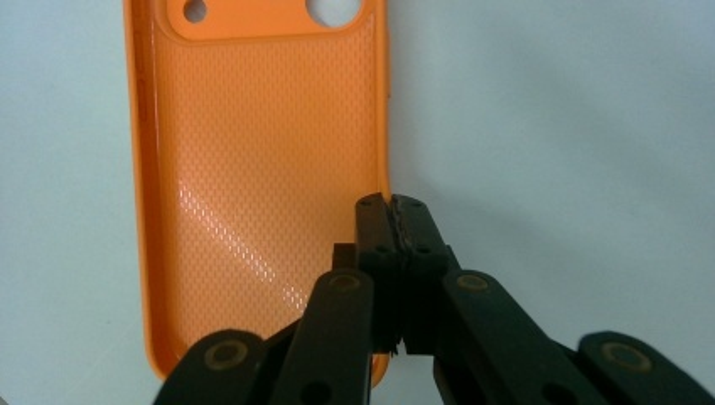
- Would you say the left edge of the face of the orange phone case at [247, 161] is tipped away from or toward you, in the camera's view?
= away
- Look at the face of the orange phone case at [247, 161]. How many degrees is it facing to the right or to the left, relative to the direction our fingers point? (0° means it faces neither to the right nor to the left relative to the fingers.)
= 6° left
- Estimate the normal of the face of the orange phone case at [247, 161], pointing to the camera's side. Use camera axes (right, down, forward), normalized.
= x=-0.09, y=0.15, z=-0.98
